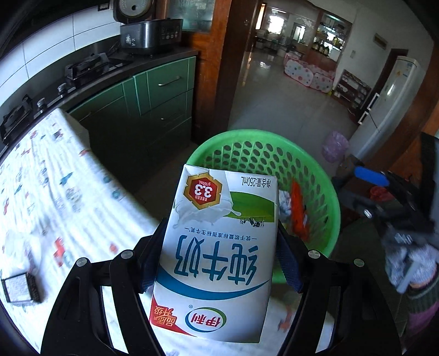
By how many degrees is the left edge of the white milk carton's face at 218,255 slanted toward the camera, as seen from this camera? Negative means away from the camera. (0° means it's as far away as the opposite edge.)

1

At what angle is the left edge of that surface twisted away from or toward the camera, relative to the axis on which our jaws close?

toward by 1°

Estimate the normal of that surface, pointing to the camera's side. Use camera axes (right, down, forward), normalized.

(0.02, -0.54, -0.84)

